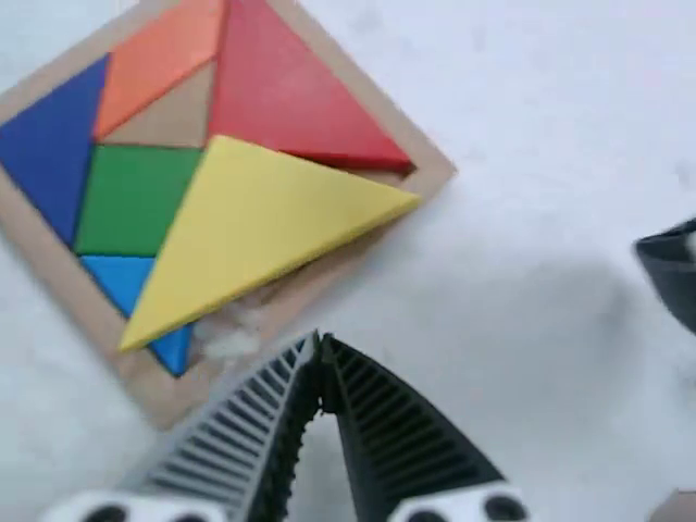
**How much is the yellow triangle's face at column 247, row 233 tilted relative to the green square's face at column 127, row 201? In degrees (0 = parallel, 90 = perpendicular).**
1°.

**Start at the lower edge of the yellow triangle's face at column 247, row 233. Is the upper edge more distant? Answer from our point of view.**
Yes.

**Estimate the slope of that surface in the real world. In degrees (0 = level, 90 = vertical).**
1°.

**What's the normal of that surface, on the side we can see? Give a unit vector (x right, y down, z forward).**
x=0.02, y=-0.25, z=-0.97

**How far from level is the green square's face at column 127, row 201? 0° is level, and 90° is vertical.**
1°.

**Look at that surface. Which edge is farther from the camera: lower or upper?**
Upper.

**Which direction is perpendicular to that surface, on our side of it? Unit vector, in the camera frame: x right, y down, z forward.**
x=0.01, y=-0.23, z=-0.97

